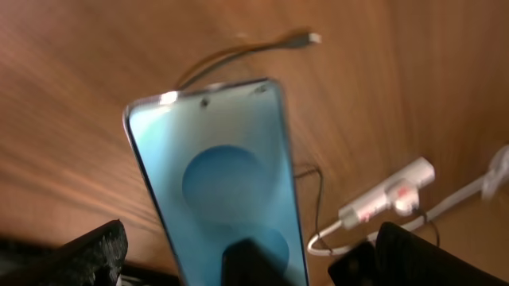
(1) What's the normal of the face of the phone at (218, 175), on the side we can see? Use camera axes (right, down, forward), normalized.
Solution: x=0.21, y=0.31, z=-0.93
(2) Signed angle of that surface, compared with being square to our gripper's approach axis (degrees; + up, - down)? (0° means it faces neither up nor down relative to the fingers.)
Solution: 8
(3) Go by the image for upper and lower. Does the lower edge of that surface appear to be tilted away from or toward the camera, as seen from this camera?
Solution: Away
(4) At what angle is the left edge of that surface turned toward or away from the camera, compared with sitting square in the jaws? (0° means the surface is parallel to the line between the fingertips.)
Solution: 12 deg toward
